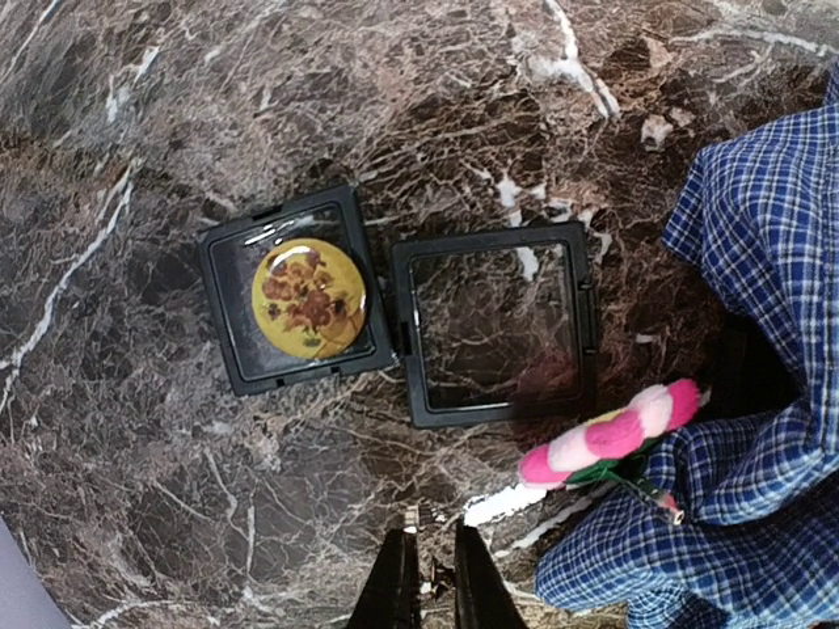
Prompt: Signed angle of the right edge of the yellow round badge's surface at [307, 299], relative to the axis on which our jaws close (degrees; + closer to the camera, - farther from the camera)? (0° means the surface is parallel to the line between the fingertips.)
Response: 5

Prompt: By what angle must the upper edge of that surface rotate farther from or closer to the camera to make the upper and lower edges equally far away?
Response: Turn it farther from the camera by 12 degrees.

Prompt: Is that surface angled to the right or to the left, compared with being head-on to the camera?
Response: To the left.

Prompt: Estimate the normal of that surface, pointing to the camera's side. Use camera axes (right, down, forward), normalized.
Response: (-0.08, 0.23, -0.97)

